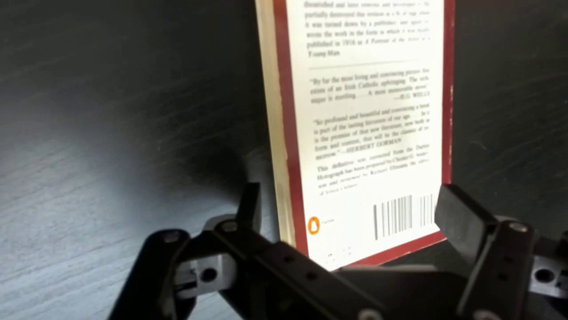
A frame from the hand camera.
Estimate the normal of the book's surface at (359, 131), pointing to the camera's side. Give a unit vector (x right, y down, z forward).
(0.34, 0.18, -0.92)
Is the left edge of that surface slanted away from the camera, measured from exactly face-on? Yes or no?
no
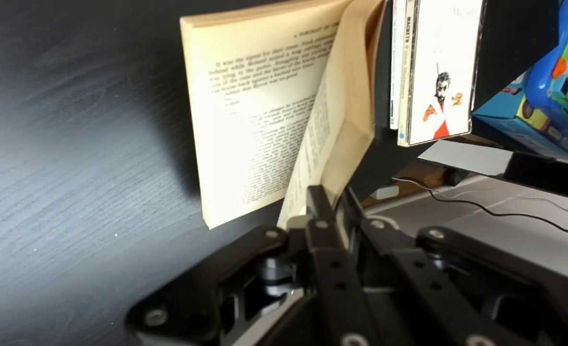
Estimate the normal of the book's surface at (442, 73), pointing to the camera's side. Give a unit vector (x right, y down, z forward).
(0.48, 0.27, -0.83)
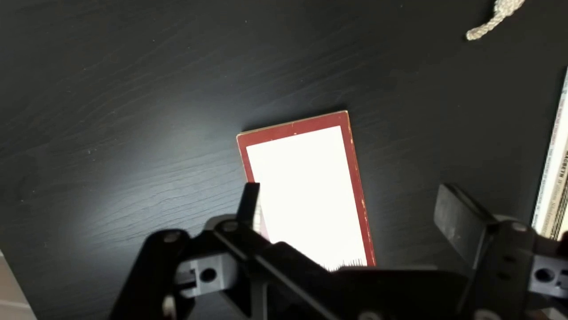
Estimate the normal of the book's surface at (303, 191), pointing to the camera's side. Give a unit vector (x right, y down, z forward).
(-0.05, 0.24, -0.97)
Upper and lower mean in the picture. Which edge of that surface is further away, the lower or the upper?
lower
